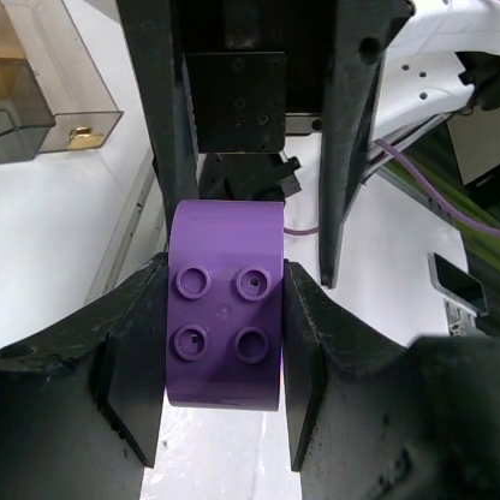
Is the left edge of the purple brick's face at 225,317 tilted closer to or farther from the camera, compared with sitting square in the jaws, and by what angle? farther from the camera by 2°
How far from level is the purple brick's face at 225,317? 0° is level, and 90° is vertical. 47°
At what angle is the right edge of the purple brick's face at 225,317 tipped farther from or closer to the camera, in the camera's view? closer to the camera by 4°
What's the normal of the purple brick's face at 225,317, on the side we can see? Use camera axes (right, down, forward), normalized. (-0.03, 0.00, -1.00)
